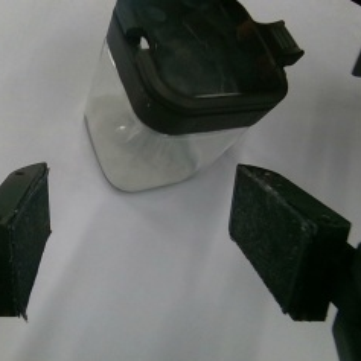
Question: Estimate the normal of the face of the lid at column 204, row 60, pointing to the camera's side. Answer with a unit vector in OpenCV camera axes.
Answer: [0.41, -0.40, -0.82]

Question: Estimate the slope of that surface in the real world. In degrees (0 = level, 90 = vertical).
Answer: 2°

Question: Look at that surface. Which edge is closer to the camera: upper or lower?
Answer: Lower

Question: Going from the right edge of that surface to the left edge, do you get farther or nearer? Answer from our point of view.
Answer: Nearer

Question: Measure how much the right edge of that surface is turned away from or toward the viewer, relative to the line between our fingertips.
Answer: Away by 13°

